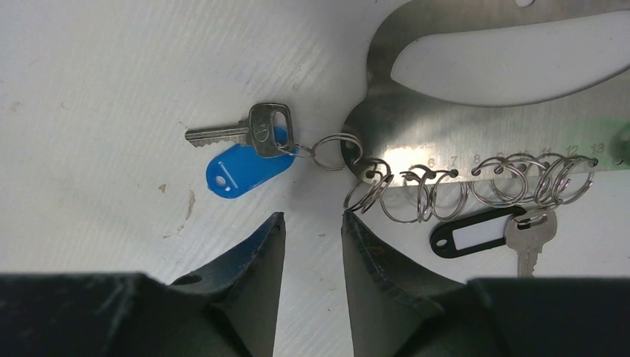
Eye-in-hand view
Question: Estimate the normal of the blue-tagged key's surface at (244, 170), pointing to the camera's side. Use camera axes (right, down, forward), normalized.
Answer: [-0.01, 0.24, -0.97]

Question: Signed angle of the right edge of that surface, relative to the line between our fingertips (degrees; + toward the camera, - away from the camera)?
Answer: 0

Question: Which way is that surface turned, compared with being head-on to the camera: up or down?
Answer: Down.

